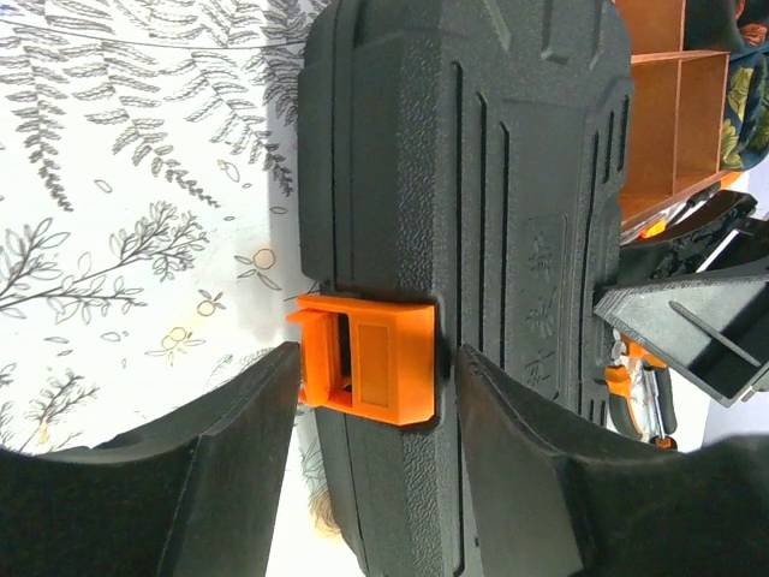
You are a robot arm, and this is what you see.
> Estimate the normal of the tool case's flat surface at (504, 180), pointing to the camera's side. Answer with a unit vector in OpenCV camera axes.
x=0.66, y=0.14, z=-0.74
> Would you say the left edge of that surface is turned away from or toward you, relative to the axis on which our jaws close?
toward
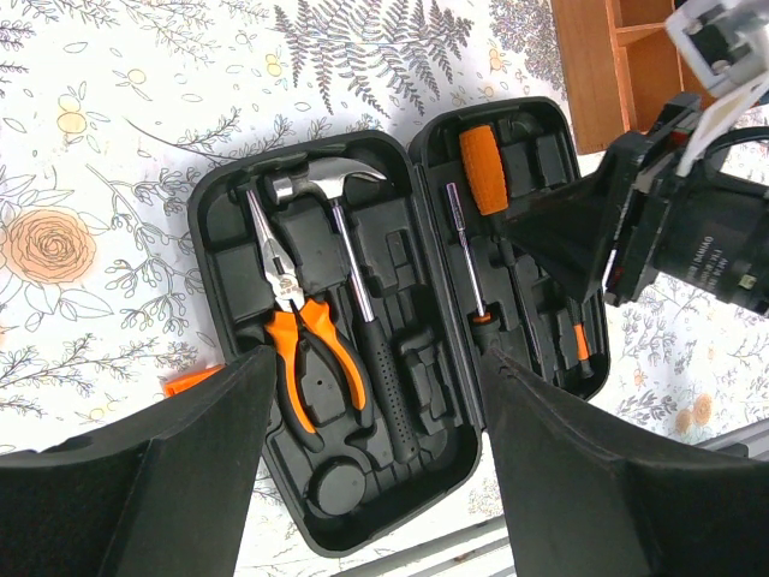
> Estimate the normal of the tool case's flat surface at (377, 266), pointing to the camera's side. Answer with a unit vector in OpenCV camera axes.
x=0.48, y=0.08, z=-0.87
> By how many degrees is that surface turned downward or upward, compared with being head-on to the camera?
3 degrees down
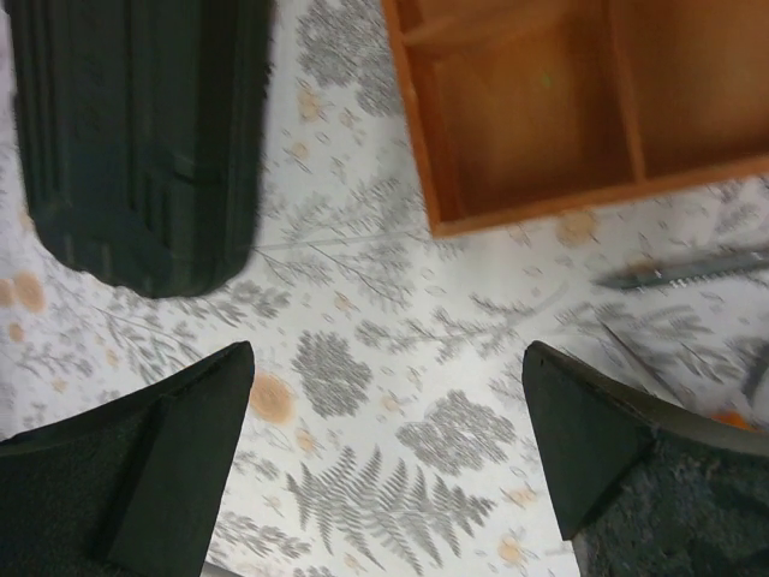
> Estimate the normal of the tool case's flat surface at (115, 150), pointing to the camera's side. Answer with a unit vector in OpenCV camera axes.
x=-0.38, y=0.23, z=-0.90
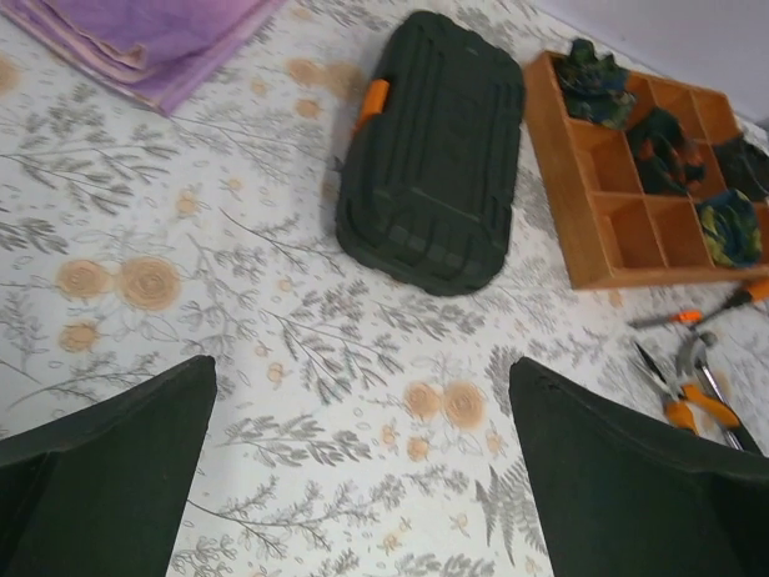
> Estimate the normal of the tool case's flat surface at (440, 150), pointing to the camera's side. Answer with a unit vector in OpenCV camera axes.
x=0.42, y=-0.31, z=-0.85
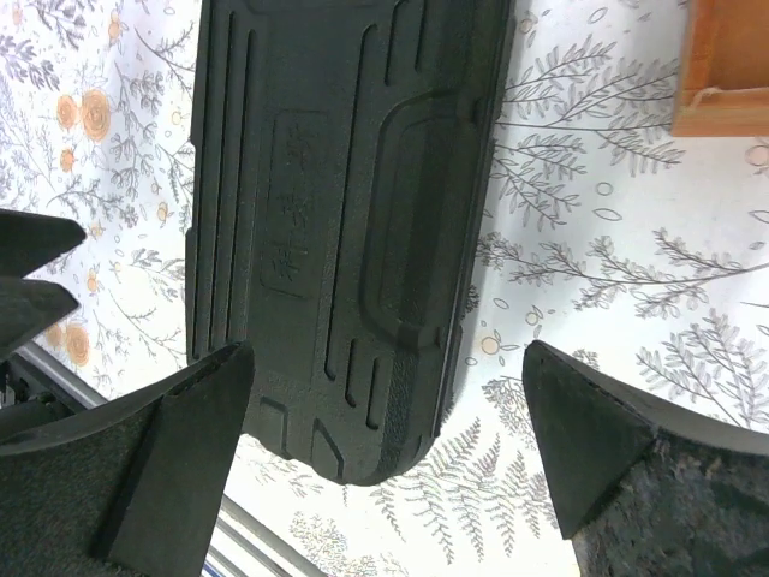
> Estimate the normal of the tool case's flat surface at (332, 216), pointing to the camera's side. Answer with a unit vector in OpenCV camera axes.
x=-0.47, y=0.11, z=-0.87
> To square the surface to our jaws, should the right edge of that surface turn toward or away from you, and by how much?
turn it 27 degrees away from me
